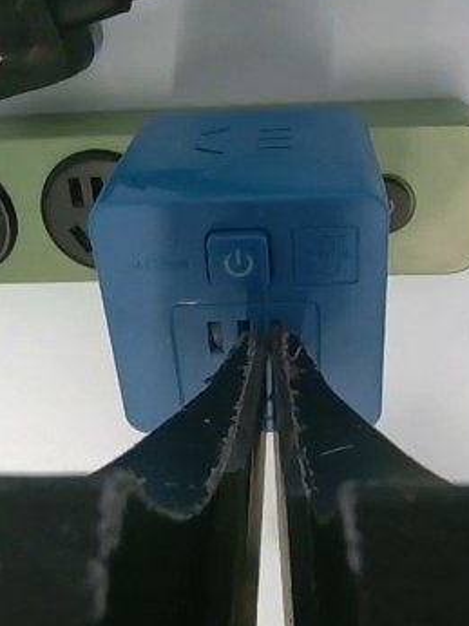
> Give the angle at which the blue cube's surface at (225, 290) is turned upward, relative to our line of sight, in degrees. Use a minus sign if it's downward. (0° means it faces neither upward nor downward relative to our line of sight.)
-25
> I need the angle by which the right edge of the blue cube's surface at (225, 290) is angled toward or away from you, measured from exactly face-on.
5 degrees toward
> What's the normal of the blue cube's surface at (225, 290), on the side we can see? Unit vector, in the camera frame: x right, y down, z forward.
x=-0.07, y=0.44, z=-0.89
